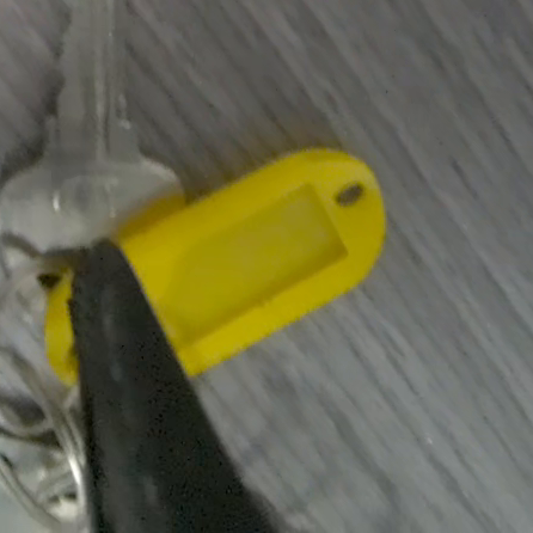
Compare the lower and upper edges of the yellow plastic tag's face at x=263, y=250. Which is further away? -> Lower
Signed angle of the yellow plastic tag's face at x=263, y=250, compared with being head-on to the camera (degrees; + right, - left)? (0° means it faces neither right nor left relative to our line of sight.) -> 22
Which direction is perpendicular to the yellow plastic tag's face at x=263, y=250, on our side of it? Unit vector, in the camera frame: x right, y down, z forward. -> (0.33, 0.52, -0.79)
